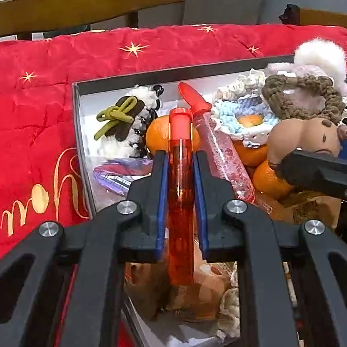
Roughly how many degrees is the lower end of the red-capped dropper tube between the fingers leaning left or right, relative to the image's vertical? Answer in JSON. {"direction": "none", "degrees": 0}
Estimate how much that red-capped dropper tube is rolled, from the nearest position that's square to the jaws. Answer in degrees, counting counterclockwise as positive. 0
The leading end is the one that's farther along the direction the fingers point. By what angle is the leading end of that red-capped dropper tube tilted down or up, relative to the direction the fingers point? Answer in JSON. {"direction": "up", "degrees": 57}
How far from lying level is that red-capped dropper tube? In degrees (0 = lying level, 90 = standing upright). 32 deg
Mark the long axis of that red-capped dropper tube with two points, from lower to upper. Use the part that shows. (x=180, y=285) and (x=181, y=108)
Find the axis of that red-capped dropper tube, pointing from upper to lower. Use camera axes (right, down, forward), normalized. [-0.01, 1.00, 0.01]
